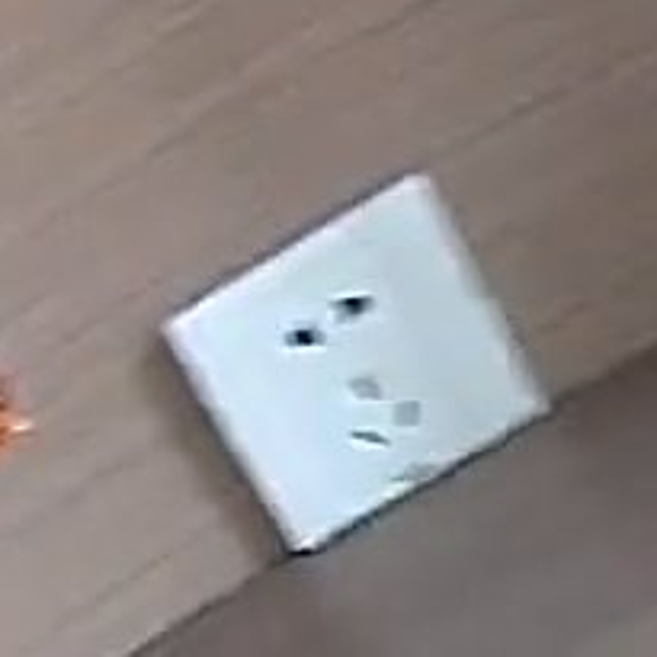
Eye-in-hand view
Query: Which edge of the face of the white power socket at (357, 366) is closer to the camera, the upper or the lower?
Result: The upper edge.
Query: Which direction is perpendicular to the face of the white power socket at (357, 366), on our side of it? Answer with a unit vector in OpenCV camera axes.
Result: (-0.02, 0.27, -0.96)
